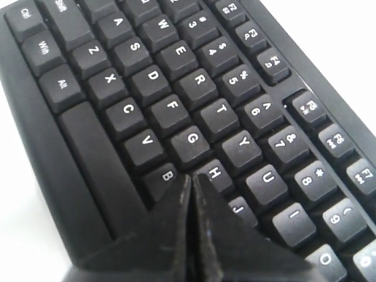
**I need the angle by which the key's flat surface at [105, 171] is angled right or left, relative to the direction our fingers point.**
7 degrees left

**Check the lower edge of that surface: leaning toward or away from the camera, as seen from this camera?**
Toward

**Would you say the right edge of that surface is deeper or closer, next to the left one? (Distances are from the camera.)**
Closer

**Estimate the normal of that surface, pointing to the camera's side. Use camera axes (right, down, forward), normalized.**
(-0.07, -0.23, -0.97)

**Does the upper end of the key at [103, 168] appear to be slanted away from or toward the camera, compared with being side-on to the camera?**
Away

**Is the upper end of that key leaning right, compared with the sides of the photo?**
No

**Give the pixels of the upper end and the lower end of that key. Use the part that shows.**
[71, 107] and [134, 230]

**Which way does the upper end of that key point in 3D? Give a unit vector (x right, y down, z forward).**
(-0.51, -0.83, 0.23)

